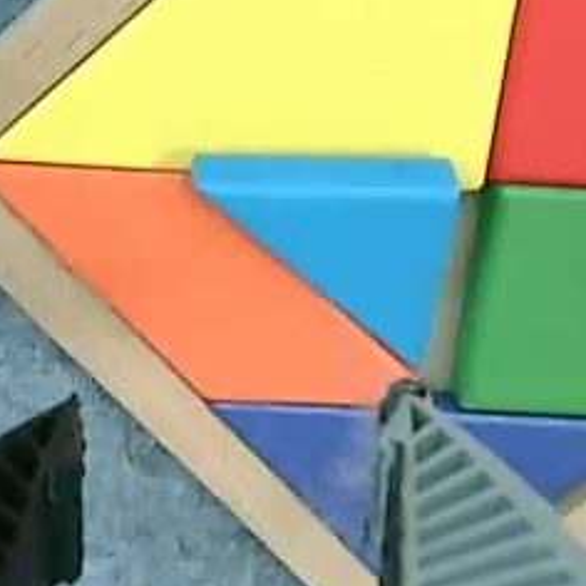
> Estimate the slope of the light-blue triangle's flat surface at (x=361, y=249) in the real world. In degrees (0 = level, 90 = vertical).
11°
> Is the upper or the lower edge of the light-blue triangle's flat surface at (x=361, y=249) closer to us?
Upper
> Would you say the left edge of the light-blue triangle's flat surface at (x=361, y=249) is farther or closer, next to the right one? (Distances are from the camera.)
Closer
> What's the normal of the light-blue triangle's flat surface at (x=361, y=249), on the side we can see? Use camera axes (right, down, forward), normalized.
[0.08, 0.56, -0.82]
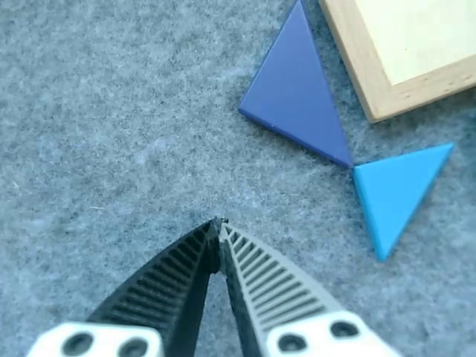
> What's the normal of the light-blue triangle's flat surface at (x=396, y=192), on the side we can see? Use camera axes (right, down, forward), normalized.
[-0.16, -0.08, -0.98]
